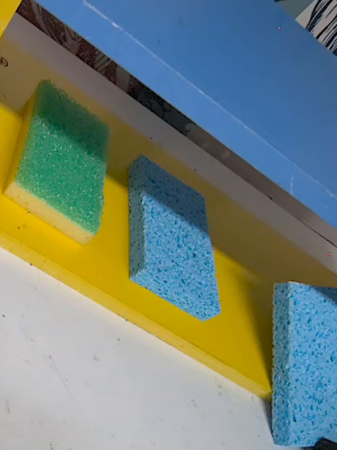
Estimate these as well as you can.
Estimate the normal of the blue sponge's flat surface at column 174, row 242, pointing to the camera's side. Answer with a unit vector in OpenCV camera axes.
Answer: [0.71, -0.53, -0.47]
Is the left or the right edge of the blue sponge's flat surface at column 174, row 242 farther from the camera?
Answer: Right.
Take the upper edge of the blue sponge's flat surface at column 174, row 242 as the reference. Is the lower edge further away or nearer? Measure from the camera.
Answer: Nearer.
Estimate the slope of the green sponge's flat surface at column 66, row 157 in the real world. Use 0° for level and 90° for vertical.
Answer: 0°.
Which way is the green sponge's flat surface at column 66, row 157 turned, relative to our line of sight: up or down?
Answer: Up.
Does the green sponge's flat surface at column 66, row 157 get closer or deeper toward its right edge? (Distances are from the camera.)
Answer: Deeper.
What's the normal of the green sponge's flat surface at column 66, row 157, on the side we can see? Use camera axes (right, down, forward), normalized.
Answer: [0.71, -0.52, -0.47]
